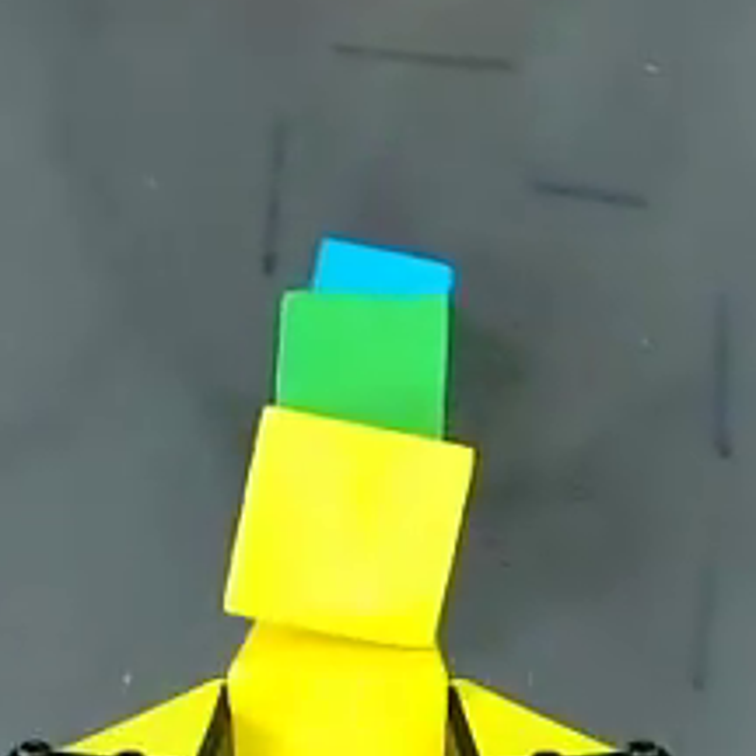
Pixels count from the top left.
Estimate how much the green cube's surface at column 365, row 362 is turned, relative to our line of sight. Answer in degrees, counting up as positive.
4
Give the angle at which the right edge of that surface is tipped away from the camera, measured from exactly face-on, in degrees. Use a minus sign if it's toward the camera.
3
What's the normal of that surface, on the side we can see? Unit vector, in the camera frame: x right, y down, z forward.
x=0.07, y=-0.05, z=-1.00
